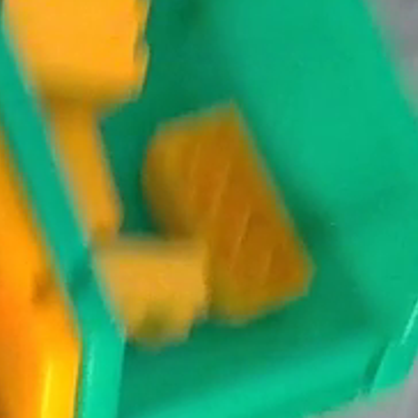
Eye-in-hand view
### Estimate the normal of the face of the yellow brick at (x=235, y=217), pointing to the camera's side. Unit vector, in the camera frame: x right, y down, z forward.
(0.41, -0.29, -0.86)

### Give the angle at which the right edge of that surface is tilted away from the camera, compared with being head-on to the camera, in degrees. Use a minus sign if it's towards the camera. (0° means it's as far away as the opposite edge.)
27

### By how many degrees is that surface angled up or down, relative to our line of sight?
up by 18°

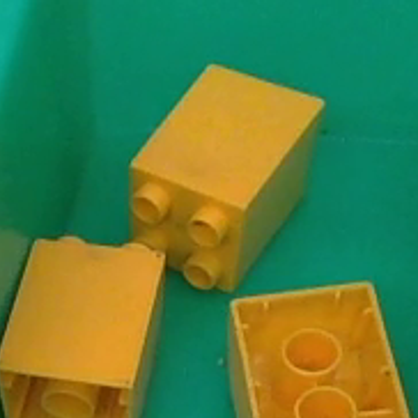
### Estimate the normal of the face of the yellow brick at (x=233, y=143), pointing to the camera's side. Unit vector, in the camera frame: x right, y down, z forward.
(0.04, -0.66, -0.75)

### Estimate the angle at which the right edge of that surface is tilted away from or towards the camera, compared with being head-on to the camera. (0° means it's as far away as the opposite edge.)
away by 4°

